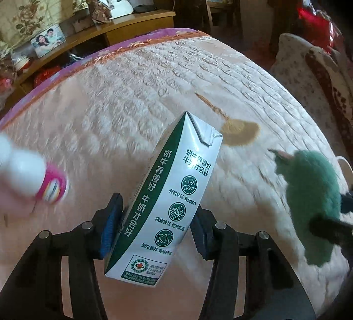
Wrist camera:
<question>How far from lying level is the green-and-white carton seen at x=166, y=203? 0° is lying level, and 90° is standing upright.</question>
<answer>5°</answer>
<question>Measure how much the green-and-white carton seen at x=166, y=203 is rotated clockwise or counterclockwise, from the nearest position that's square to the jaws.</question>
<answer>CW by 28°</answer>
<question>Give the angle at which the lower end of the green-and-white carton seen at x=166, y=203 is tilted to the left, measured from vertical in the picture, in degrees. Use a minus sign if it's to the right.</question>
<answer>25</answer>
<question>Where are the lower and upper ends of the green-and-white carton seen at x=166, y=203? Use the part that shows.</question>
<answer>x=124, y=285 and x=201, y=117</answer>
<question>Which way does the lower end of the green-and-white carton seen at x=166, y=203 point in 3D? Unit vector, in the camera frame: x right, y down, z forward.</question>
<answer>(-0.38, 0.88, -0.30)</answer>
